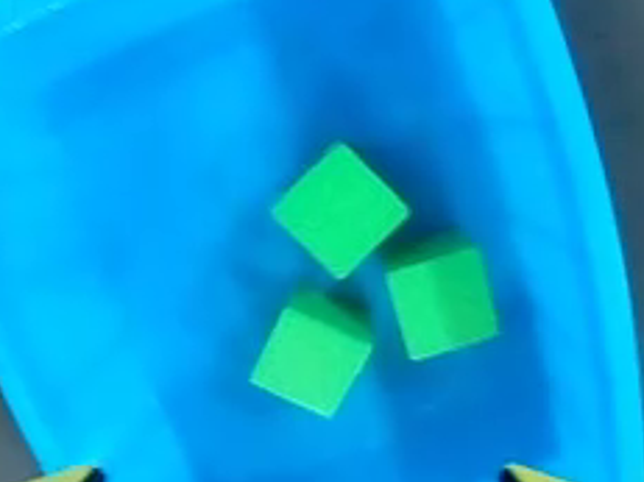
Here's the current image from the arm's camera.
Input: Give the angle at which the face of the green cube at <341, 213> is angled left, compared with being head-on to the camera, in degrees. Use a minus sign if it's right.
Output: 1
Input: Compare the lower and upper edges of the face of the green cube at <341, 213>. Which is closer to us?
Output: upper
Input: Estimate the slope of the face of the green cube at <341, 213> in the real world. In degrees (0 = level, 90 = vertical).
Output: 2°
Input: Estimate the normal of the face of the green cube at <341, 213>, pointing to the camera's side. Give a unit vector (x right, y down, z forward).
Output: [-0.05, 0.20, -0.98]
